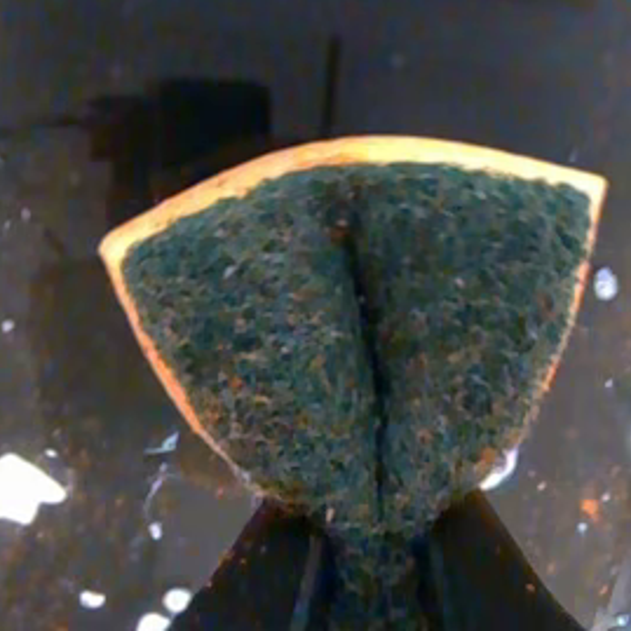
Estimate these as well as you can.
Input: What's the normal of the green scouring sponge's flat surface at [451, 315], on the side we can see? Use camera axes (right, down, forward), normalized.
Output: x=-0.07, y=-0.09, z=-0.99
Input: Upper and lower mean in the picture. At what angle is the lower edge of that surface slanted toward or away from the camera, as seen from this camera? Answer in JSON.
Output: {"direction": "toward", "degrees": 5}
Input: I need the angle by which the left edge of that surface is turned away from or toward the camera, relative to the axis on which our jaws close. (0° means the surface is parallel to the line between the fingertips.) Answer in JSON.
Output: {"direction": "none", "degrees": 0}
